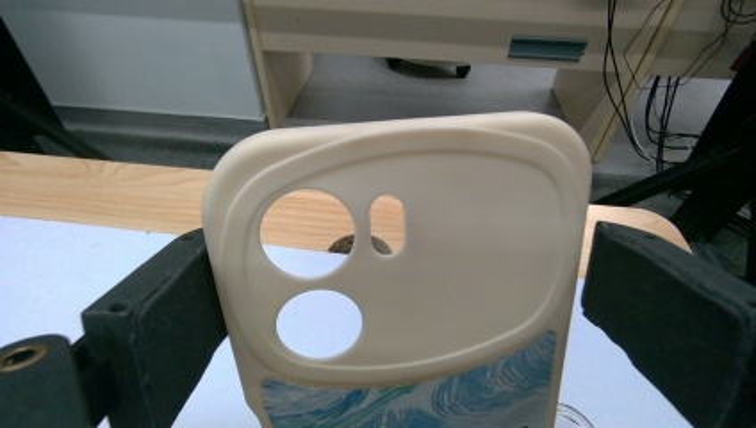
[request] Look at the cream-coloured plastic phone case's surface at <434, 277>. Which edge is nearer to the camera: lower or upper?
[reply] Upper.
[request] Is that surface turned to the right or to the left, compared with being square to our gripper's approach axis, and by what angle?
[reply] 5 degrees right.
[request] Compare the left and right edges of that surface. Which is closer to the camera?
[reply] Left.
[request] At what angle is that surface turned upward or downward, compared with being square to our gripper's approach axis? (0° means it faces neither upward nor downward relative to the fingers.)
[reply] 2 degrees down.
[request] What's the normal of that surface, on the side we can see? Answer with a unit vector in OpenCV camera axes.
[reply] (0.10, 0.34, -0.93)
